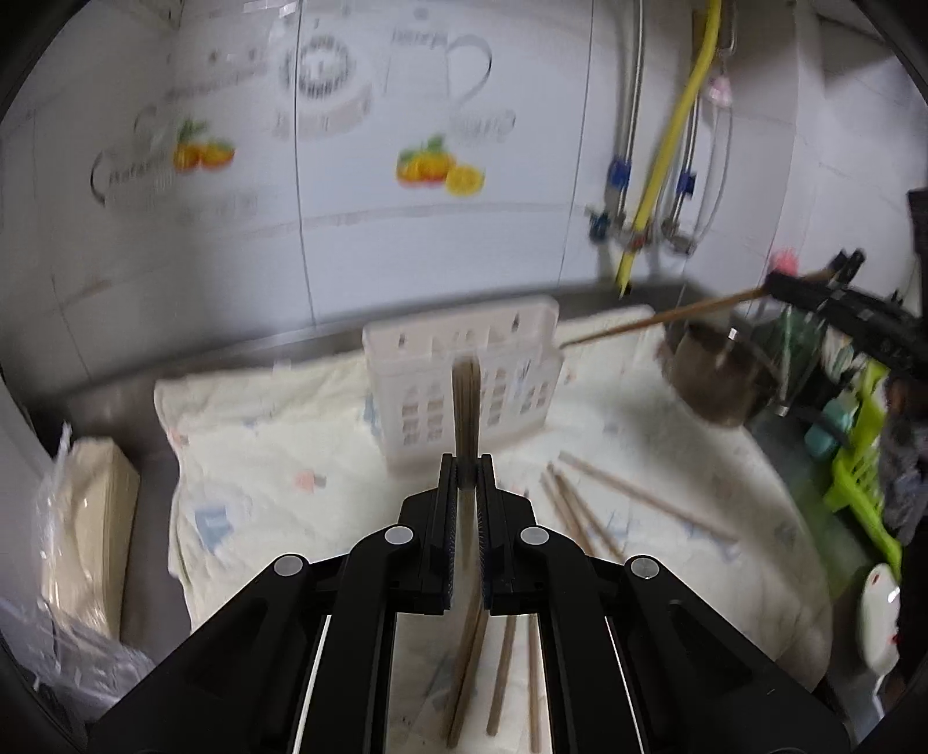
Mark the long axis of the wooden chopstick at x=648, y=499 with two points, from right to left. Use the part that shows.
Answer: x=737, y=541 and x=559, y=454
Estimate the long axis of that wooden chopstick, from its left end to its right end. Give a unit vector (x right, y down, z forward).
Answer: [0.81, 0.40, -0.43]
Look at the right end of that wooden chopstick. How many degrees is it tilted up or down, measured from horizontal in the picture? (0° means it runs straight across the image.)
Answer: Down by 26°
